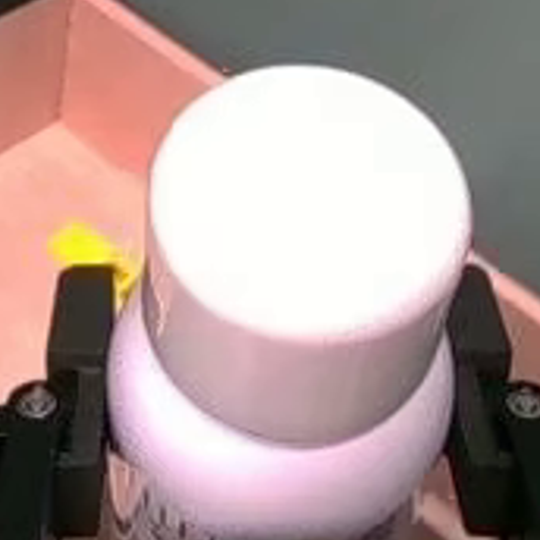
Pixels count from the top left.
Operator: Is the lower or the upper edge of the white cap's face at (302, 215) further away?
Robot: upper
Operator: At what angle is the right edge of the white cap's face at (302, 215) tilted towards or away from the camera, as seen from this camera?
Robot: 4 degrees away
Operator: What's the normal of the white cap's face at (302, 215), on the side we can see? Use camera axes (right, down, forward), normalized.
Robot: [0.04, -0.59, -0.80]
